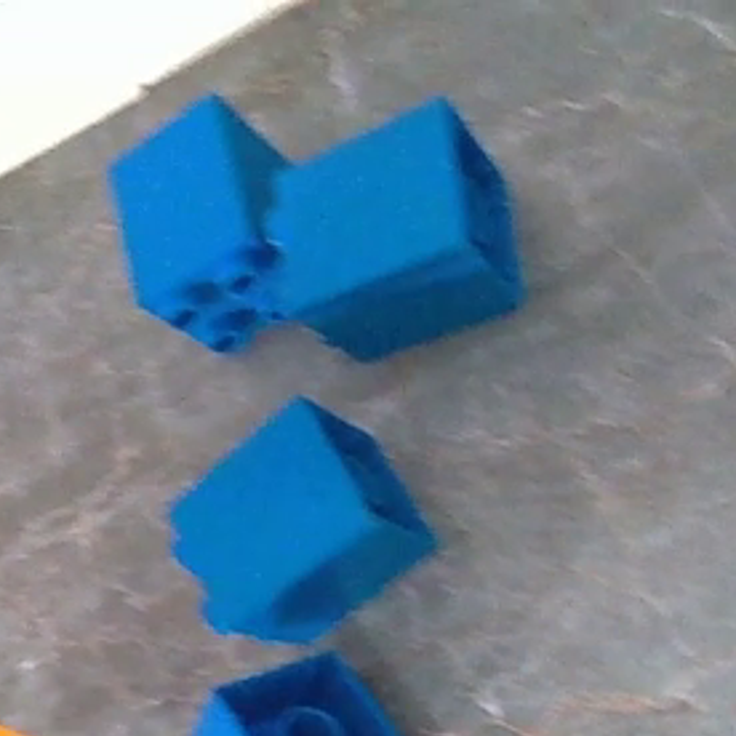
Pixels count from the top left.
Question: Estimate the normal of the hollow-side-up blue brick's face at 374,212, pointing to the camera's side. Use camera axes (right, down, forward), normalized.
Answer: (-0.46, -0.32, -0.82)

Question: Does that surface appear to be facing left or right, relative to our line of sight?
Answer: left

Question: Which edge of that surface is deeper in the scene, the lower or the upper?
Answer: upper

